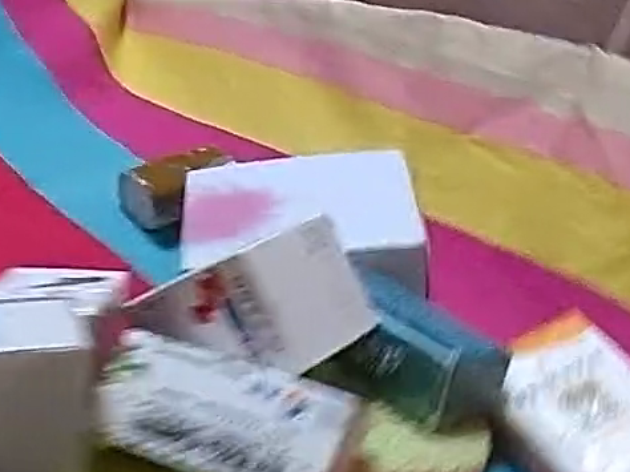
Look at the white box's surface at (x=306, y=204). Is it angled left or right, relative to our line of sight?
left

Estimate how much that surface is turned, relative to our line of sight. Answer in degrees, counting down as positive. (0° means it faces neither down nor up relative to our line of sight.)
-51

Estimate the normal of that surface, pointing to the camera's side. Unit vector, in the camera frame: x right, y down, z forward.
[-0.08, -0.75, -0.65]

